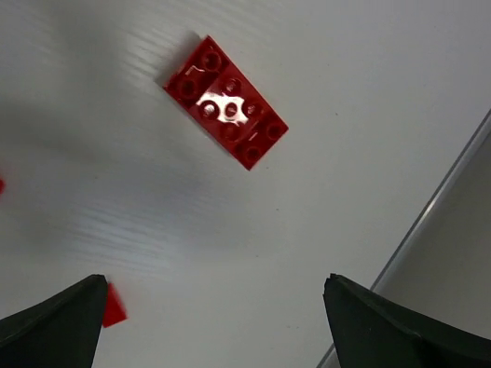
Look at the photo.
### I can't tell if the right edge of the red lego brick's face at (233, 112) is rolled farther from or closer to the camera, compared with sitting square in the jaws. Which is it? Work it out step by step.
Normal (right, down, forward): [0.27, 0.35, -0.90]
Line between the fingertips: [1.00, 0.00, 0.07]
Result: Farther

